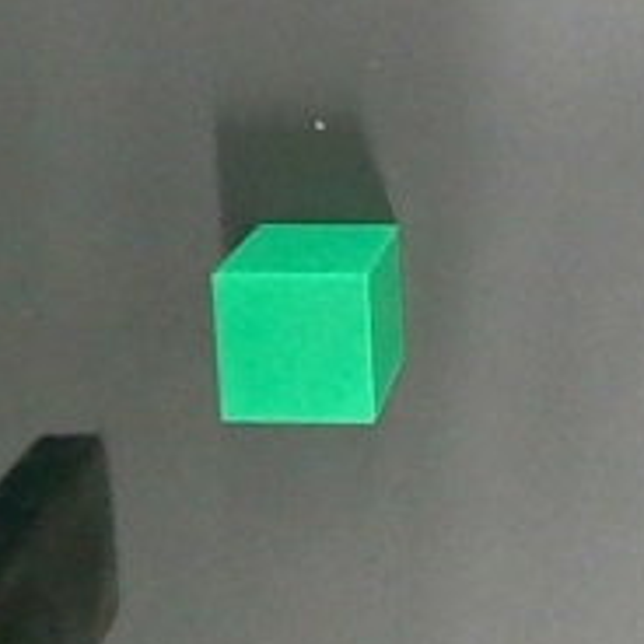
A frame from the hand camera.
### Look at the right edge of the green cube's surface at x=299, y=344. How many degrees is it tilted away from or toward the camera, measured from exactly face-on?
Toward the camera by 13 deg.

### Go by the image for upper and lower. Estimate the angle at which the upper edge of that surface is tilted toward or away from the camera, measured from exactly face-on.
Toward the camera by 22 deg.

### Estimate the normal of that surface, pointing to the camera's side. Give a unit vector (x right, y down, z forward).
[-0.19, 0.35, -0.92]

